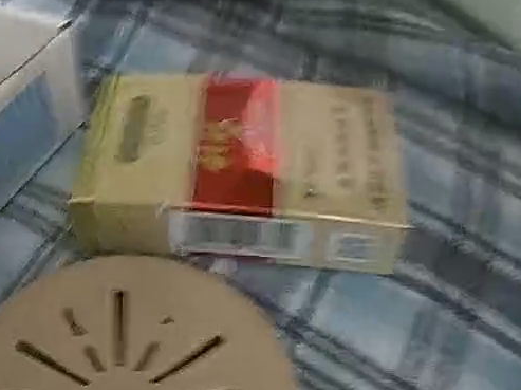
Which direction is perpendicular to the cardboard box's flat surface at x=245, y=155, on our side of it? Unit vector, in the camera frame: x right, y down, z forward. x=0.07, y=-0.65, z=-0.76
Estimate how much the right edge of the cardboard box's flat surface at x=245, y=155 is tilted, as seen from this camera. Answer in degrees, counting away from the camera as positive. 4
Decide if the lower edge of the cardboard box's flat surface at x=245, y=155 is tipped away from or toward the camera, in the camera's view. toward
